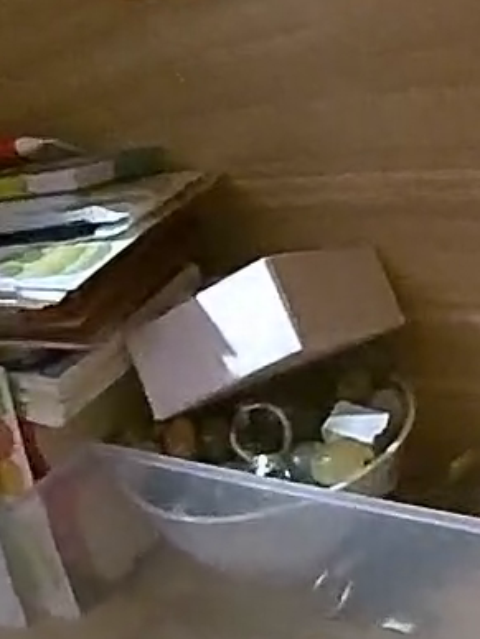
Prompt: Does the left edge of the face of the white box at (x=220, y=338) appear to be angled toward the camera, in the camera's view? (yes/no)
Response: No

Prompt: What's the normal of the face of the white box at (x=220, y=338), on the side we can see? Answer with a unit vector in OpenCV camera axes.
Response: x=-0.58, y=0.17, z=-0.80

